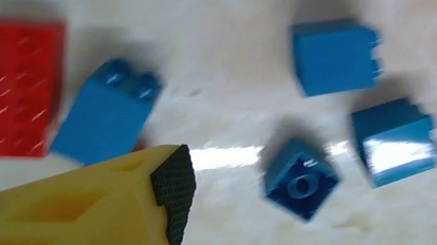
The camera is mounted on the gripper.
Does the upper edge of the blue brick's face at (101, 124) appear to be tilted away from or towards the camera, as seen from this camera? towards
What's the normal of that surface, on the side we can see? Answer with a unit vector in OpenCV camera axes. (-0.01, 0.40, -0.92)
